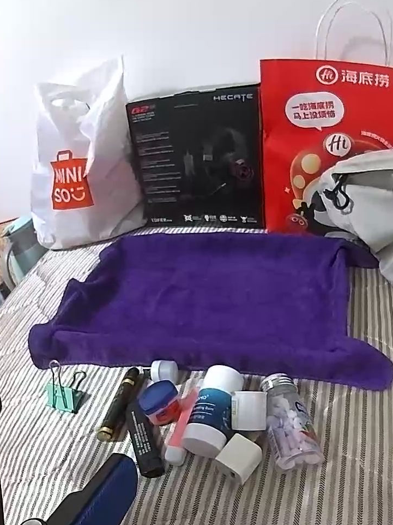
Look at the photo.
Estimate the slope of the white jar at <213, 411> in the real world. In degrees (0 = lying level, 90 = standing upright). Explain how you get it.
Ends: upper <225, 365>; lower <201, 457>
Axis, lower to upper (right, down, forward): [0.30, -0.59, 0.75]
Up: [-0.18, -0.83, -0.53]
Result: 2°.

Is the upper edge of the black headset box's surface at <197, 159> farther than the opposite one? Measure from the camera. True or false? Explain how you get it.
Normal (right, down, forward): [-0.34, 0.55, -0.76]
Result: False.

